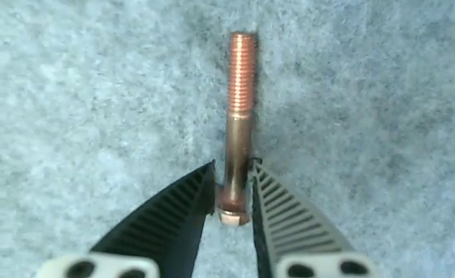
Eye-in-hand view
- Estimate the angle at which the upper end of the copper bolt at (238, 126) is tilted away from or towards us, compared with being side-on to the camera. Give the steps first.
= Ends: upper (244, 32); lower (232, 224)
Axis, lower to upper (right, down, forward): [0.05, -0.93, -0.37]
Result: 21 deg towards
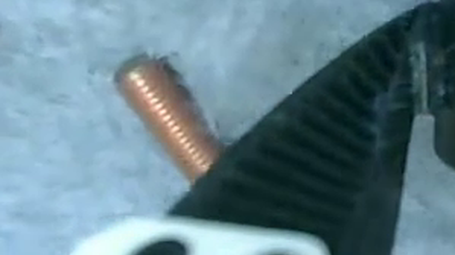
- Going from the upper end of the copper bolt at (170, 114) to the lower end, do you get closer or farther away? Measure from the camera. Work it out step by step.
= Ends: lower (209, 169); upper (132, 58)
Axis, upper to lower (right, down, forward): [0.50, 0.75, 0.44]
Result: farther away
